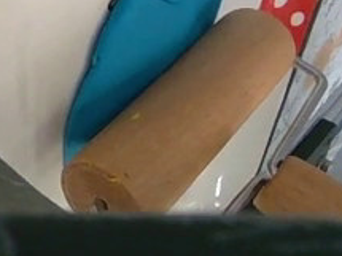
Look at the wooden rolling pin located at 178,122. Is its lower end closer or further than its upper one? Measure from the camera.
Closer.

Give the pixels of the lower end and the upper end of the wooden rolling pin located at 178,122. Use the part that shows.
82,219 and 277,20

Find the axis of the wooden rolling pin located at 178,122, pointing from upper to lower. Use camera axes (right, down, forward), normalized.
[-0.56, 0.59, -0.58]

